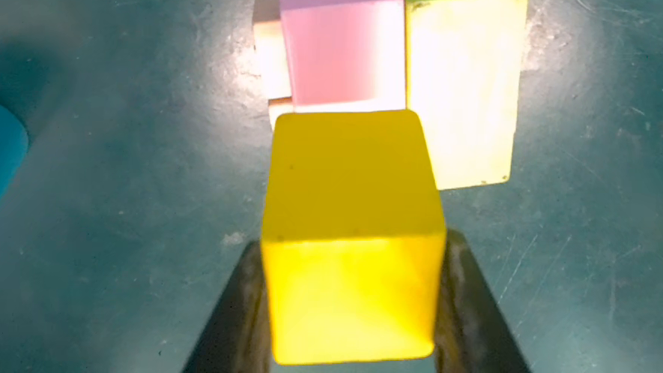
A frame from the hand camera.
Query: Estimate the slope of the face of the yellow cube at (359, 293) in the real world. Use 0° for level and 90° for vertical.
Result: 7 degrees.
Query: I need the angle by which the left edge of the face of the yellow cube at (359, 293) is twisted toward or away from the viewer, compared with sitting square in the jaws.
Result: 0 degrees.
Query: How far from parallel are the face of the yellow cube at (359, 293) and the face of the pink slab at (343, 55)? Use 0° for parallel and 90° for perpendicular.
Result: 3 degrees.
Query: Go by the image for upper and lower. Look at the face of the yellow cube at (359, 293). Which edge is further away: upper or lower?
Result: Lower.
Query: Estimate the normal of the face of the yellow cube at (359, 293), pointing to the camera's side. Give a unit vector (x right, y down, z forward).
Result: (-0.01, 0.67, -0.74)
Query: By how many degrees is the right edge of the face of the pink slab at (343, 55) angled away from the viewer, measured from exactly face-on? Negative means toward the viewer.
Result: 3
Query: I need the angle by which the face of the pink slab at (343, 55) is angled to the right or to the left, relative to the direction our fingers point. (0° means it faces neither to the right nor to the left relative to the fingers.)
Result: 2 degrees right.
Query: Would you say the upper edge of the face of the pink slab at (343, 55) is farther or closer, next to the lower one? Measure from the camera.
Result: Closer.
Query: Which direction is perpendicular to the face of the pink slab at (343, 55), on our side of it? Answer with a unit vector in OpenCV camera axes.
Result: (0.02, 0.71, -0.71)
